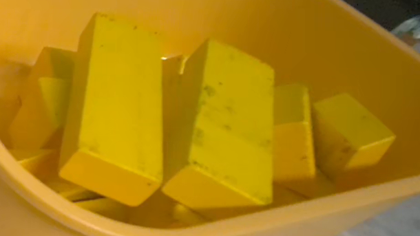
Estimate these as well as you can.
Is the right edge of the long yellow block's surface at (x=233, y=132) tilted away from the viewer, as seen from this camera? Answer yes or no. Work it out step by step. Normal (right, down, forward): (0.62, -0.64, -0.44)
Result: Yes.
